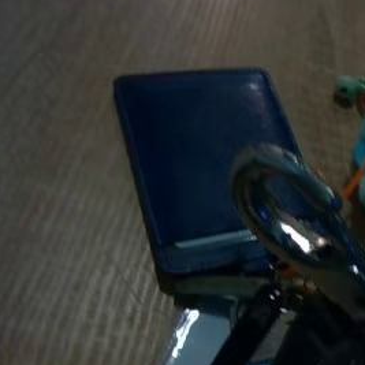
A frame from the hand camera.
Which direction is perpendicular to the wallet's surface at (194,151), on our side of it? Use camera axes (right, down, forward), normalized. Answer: x=0.00, y=-0.60, z=-0.80
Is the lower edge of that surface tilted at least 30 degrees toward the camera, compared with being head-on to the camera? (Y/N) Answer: Y
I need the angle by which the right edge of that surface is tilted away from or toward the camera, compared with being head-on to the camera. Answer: Away from the camera by 2 degrees.
